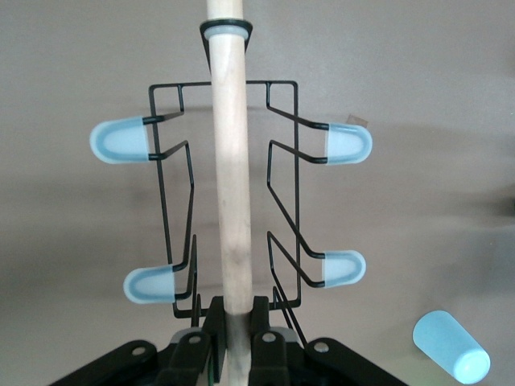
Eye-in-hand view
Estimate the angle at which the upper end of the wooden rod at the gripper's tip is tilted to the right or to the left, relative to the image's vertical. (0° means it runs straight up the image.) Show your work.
Ends: upper (x=226, y=34); lower (x=241, y=385)
Result: left by 3°
